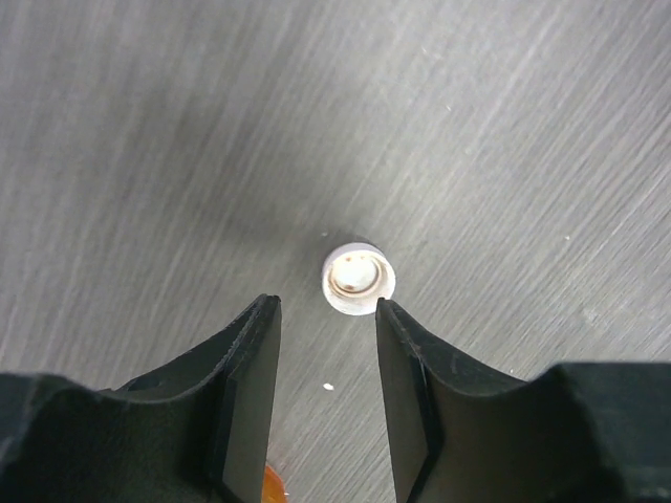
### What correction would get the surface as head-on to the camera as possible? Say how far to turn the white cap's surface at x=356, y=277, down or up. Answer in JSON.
{"turn": "up", "degrees": 28}

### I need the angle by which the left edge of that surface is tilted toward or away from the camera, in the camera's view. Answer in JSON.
{"direction": "toward", "degrees": 4}

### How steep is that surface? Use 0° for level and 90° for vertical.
5°.

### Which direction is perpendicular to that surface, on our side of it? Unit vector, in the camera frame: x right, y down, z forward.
(0.02, 0.41, -0.91)

